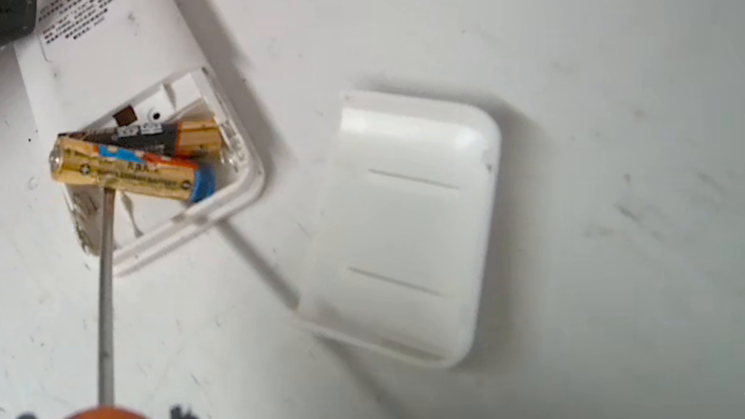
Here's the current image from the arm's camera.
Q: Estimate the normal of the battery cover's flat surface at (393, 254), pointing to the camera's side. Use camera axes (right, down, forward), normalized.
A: x=-0.09, y=-0.30, z=-0.95
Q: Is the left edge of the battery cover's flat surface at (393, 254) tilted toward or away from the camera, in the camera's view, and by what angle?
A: away by 4 degrees
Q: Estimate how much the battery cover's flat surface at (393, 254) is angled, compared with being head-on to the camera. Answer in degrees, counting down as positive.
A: -14
